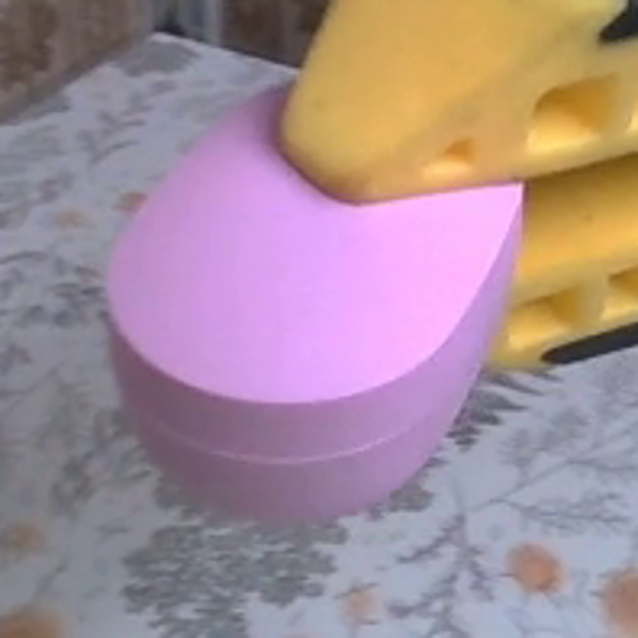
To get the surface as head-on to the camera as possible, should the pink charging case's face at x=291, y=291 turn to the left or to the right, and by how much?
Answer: turn it left by 7°
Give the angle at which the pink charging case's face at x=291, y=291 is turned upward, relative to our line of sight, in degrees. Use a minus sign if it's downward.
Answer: 43
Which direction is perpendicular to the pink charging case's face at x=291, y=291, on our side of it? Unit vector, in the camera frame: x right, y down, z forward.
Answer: [0.10, -0.67, -0.74]
